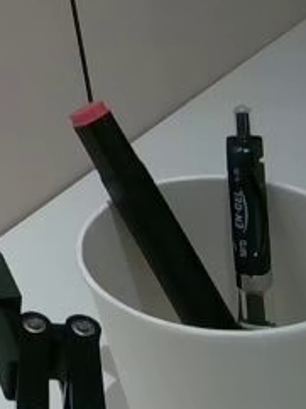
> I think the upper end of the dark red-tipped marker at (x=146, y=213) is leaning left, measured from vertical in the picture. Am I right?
yes
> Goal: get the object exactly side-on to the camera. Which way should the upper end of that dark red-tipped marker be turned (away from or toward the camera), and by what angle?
turn it 16° away from the camera
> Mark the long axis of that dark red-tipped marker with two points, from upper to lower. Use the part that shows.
(x=84, y=106) and (x=216, y=335)
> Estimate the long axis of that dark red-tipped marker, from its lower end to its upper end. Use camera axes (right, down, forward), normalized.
[-0.43, -0.86, -0.27]
